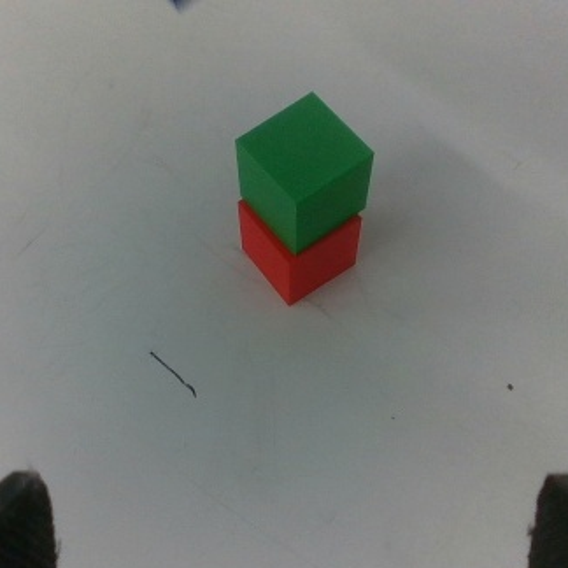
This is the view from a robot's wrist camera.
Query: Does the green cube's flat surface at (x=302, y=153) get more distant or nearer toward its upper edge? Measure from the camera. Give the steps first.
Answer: Normal (right, down, forward): (0.00, -0.48, -0.88)
Result: more distant
